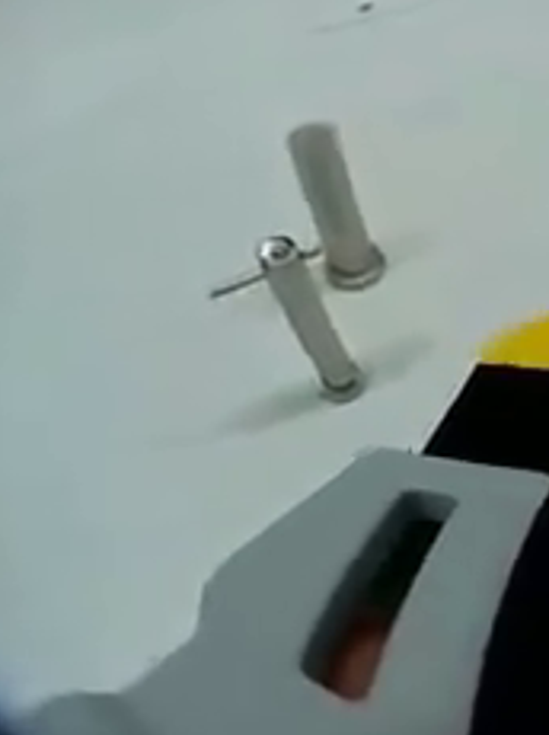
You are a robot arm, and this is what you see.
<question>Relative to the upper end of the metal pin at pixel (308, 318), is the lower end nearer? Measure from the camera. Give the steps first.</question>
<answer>Ends: lower (351, 396); upper (269, 238)
Axis, upper to lower (right, down, forward): (0.37, 0.60, 0.71)
Result: No.</answer>
